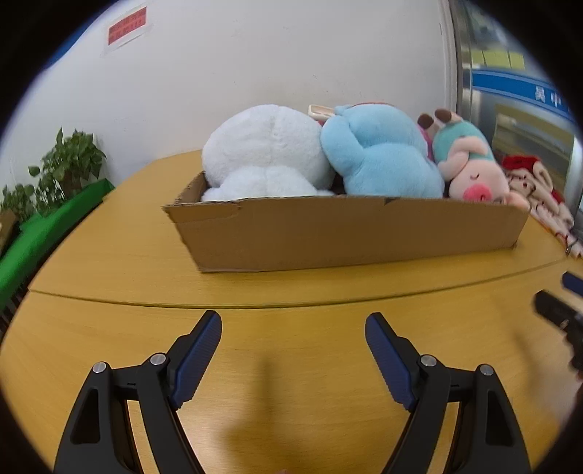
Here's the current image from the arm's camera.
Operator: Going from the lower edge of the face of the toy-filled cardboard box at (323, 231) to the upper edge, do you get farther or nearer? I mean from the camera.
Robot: nearer
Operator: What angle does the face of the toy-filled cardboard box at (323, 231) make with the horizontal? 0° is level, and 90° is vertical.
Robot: 81°
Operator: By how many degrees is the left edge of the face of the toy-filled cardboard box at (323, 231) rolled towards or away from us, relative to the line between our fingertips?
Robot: towards by 2°
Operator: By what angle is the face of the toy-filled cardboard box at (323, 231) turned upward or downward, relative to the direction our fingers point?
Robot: down by 34°
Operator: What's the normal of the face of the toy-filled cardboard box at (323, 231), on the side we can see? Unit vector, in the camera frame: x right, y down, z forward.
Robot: (0.04, 0.71, -0.70)
